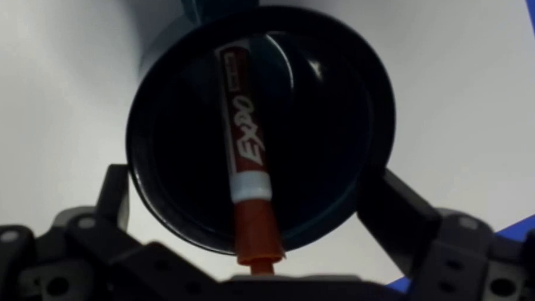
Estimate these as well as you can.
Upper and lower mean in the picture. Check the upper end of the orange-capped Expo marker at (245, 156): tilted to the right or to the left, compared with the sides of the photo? left
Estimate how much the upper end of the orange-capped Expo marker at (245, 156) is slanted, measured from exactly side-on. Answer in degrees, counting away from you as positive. 25
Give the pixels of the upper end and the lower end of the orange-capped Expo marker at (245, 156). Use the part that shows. (230, 42) and (262, 274)
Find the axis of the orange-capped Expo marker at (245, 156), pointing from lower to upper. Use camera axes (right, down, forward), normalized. x=-0.14, y=-0.90, z=0.40
